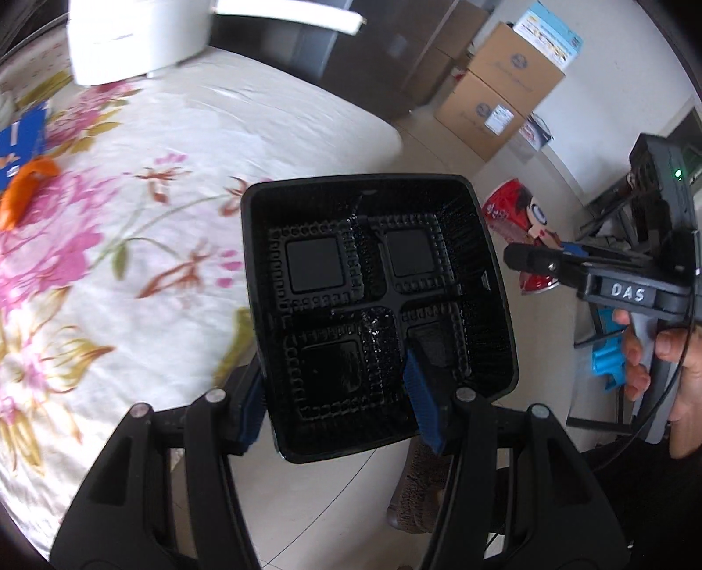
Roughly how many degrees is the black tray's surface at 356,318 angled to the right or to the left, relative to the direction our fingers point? 9 degrees to the right.
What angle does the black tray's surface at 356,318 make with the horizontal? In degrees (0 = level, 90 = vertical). 17 degrees.
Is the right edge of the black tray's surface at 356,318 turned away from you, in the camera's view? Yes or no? Yes.
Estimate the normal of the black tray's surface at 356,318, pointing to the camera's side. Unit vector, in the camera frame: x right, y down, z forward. x=0.20, y=-0.16, z=-0.97
